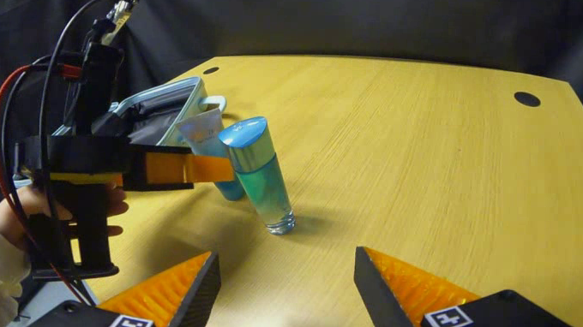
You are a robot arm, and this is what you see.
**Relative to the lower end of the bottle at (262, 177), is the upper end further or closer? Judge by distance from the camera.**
closer

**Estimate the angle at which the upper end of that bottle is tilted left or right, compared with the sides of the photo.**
left by 21 deg

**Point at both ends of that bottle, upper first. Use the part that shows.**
(242, 120) and (284, 233)

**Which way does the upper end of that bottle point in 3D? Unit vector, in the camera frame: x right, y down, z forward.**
[-0.20, -0.80, -0.56]

